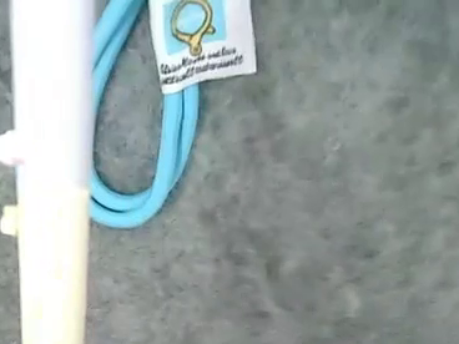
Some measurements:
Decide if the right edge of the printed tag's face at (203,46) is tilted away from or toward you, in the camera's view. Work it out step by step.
Normal (right, down, forward): x=0.28, y=0.24, z=-0.93
Result: Away
